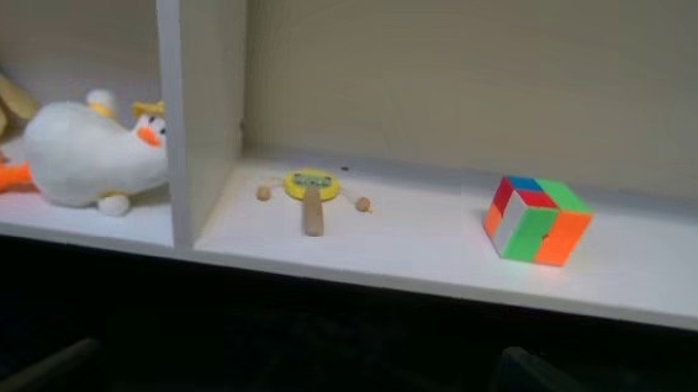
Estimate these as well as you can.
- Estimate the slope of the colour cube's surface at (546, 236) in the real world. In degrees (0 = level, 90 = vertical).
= 89 degrees
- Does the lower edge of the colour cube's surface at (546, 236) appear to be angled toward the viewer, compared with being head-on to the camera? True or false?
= False
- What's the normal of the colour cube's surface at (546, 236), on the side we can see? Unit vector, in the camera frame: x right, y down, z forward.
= (-0.05, 0.49, -0.87)
